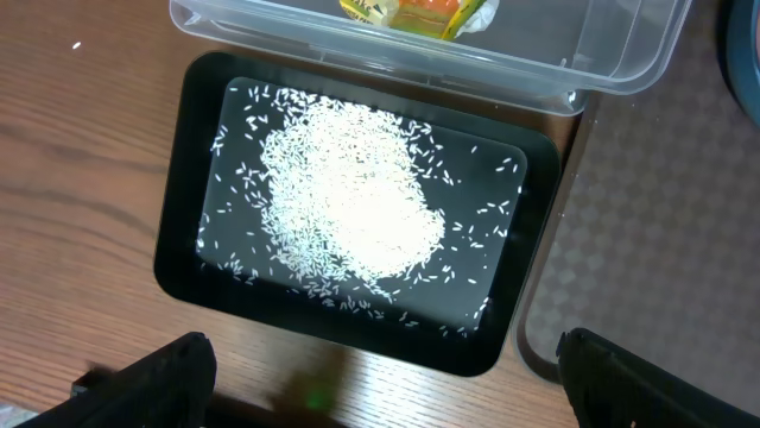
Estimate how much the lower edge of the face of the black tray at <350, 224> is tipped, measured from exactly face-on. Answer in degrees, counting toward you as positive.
-10

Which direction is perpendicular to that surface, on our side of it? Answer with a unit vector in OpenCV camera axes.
[-0.07, 0.14, -0.99]

